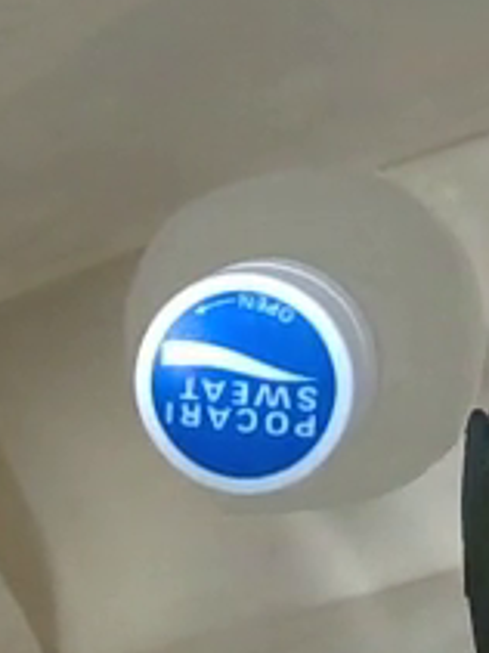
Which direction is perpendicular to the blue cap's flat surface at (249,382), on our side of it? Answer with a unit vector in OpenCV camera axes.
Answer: [-0.17, 0.08, -0.98]
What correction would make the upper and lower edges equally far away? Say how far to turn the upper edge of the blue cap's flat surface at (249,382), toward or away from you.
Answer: turn it 8 degrees away from me
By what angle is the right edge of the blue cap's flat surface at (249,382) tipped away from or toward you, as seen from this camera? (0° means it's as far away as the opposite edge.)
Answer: 10 degrees toward
